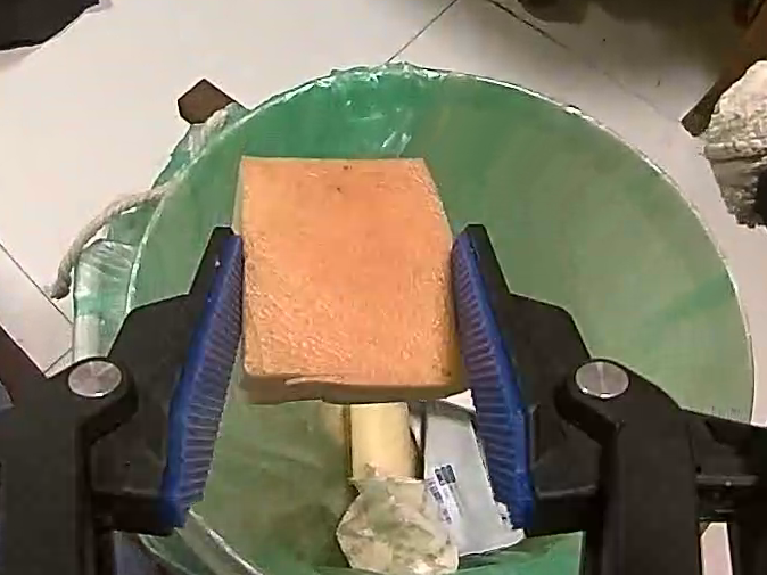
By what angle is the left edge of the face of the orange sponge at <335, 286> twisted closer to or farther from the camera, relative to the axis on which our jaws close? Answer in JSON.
{"direction": "closer", "degrees": 4}

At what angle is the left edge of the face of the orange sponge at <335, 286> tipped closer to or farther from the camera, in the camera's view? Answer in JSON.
{"direction": "closer", "degrees": 5}

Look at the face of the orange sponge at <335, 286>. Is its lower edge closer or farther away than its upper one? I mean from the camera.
Closer.

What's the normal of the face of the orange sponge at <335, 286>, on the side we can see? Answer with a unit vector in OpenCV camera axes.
[0.13, -0.49, -0.86]

